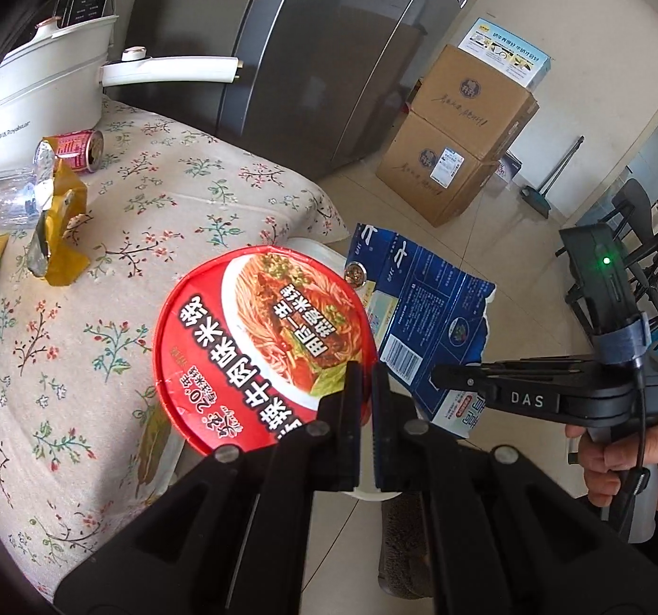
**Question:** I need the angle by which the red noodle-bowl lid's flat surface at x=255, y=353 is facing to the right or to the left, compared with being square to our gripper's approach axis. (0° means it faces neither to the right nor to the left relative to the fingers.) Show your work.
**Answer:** Normal (right, down, forward): x=-0.09, y=-0.31, z=-0.95
Fingers: x=0.11, y=-0.30, z=0.95
Result: To the right by 1°

